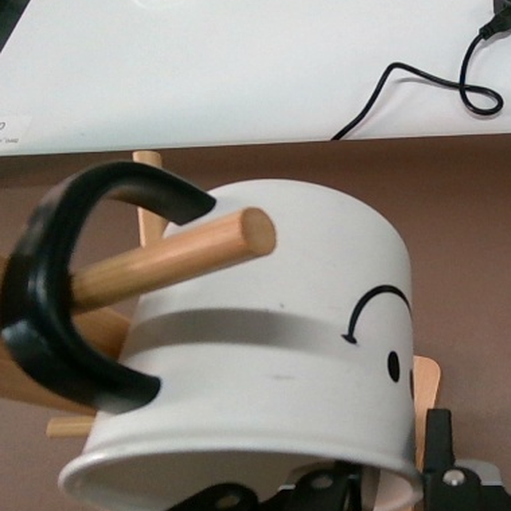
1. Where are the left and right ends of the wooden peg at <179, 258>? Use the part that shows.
<69, 298> and <274, 223>
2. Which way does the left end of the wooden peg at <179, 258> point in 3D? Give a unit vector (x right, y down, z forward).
(-0.73, 0.26, 0.63)
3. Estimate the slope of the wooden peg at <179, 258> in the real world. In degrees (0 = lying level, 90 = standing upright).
21 degrees.
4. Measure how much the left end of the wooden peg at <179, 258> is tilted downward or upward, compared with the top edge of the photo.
Down by 20 degrees.
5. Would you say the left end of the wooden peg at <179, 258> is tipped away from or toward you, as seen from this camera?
Away.
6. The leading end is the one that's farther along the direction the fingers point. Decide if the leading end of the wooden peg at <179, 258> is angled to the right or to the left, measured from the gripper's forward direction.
Left.
